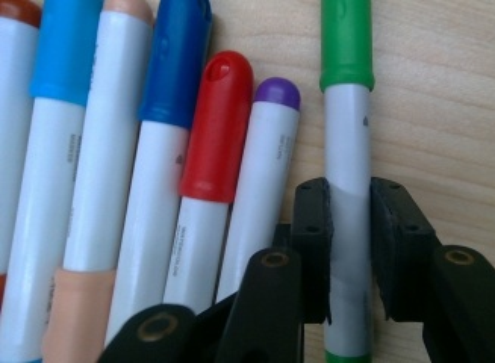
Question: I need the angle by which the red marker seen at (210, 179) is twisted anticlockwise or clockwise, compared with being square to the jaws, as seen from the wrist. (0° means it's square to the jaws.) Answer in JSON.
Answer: {"direction": "clockwise", "degrees": 9}

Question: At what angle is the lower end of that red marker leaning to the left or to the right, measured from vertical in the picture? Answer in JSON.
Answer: {"direction": "left", "degrees": 9}

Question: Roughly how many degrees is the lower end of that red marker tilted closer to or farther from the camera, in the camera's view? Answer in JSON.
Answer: {"direction": "farther", "degrees": 3}

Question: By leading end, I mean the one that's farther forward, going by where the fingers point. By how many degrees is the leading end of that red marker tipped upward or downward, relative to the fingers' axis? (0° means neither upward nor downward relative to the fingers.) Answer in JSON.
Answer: {"direction": "up", "degrees": 72}

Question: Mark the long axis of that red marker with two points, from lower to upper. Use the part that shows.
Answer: (188, 312) and (231, 51)

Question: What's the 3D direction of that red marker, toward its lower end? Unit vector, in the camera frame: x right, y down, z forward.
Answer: x=-0.16, y=0.99, z=0.03

